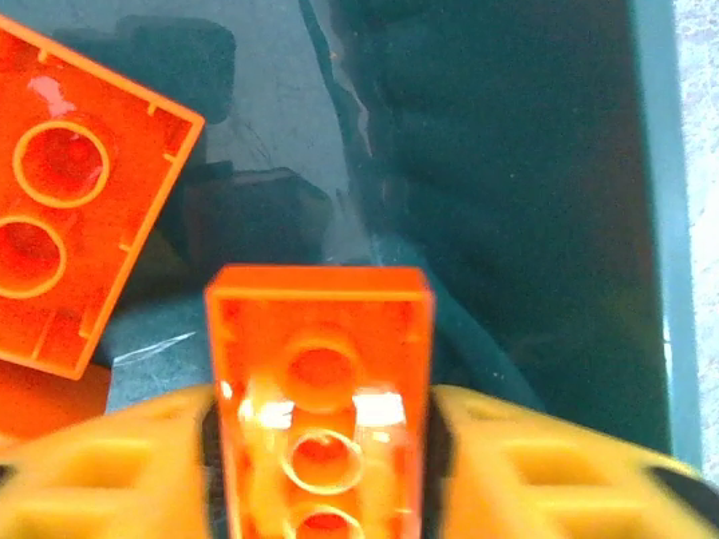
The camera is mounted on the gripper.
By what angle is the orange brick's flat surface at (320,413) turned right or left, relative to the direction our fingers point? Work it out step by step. Normal (right, down, forward): (0.07, 0.34, -0.94)
Fingers: (-0.06, -0.53, 0.85)
Result: 0 degrees
